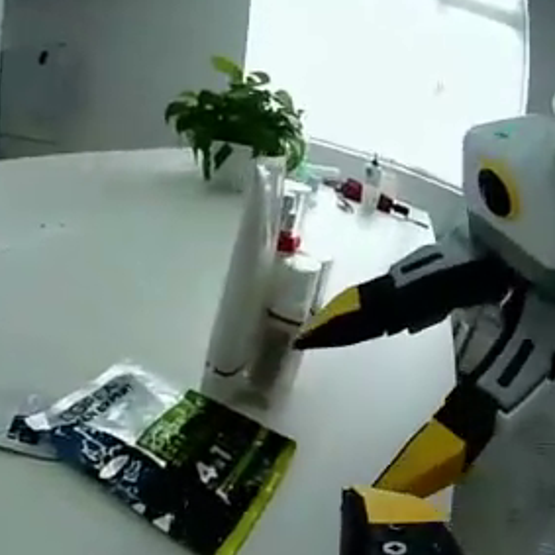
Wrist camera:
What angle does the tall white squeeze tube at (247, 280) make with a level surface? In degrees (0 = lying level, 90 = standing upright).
87 deg
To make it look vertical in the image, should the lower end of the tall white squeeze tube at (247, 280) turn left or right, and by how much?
turn it 12 deg right
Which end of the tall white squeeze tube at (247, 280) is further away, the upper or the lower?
the lower end
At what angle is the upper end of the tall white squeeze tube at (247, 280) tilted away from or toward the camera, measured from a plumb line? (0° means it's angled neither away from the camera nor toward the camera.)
3 deg toward the camera
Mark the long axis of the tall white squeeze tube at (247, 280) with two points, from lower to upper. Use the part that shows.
(217, 398) and (269, 160)
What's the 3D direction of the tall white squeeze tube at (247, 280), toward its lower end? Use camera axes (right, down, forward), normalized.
(-0.23, 0.88, 0.41)
